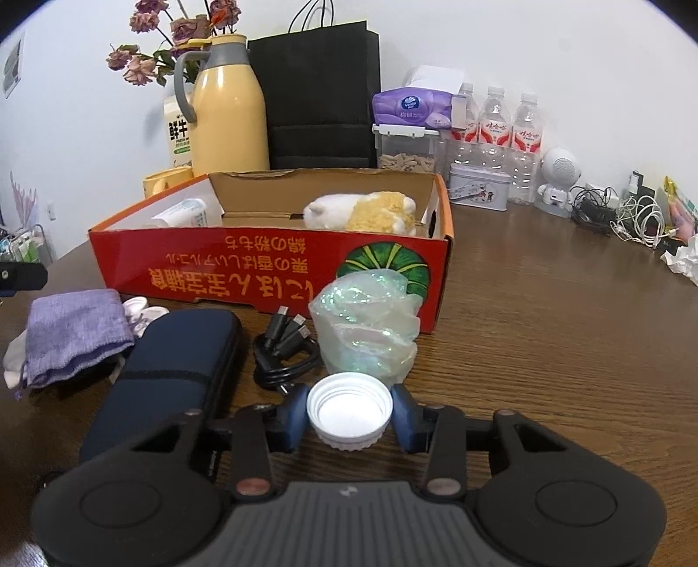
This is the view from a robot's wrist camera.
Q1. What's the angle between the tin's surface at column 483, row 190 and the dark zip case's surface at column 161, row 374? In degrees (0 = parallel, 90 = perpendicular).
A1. 89°

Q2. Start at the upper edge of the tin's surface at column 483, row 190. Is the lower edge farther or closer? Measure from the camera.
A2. farther

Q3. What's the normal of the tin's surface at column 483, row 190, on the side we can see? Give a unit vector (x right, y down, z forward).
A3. x=-0.18, y=0.43, z=-0.88

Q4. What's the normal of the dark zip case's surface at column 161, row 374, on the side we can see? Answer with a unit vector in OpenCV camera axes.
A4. x=0.00, y=-0.89, z=-0.46

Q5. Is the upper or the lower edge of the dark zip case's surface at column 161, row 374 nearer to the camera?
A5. lower

